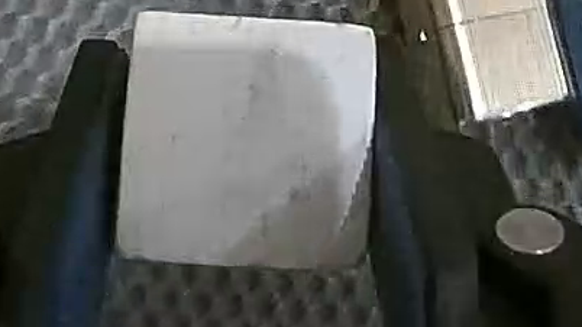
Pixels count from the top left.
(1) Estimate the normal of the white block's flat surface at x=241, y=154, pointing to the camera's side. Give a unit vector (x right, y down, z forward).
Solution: x=0.10, y=0.04, z=-0.99
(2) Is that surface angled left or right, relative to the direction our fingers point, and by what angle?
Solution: right by 2 degrees
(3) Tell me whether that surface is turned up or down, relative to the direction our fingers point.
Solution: up
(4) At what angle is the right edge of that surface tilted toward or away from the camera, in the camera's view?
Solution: away from the camera by 2 degrees
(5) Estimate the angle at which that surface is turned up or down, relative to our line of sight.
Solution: down by 2 degrees
